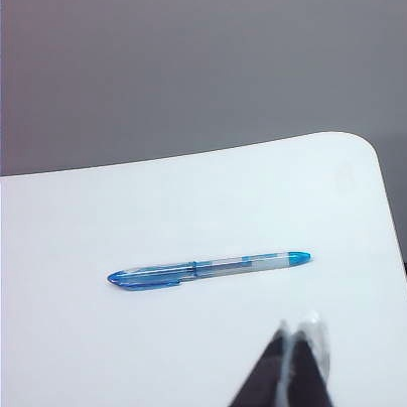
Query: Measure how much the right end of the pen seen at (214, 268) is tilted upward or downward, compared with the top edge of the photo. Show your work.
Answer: Ends: right (309, 255); left (107, 282)
Result: upward by 8°
